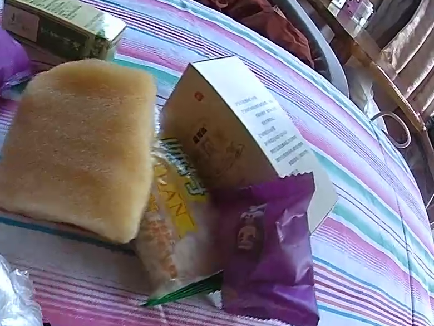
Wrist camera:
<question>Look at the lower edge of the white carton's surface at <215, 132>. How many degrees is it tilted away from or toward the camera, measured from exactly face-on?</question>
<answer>12° away from the camera</answer>
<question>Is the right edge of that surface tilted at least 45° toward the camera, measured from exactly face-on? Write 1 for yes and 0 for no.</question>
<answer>0</answer>
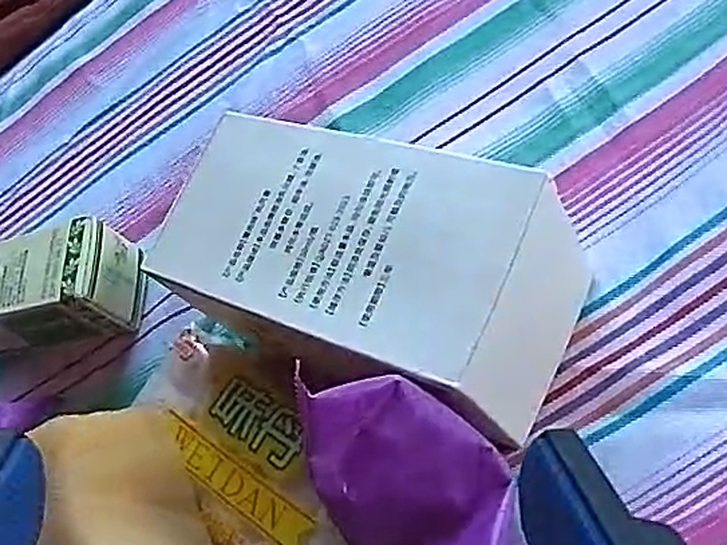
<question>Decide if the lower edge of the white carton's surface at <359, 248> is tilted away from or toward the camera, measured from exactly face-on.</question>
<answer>toward the camera</answer>
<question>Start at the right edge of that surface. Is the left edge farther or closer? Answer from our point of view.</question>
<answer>farther</answer>
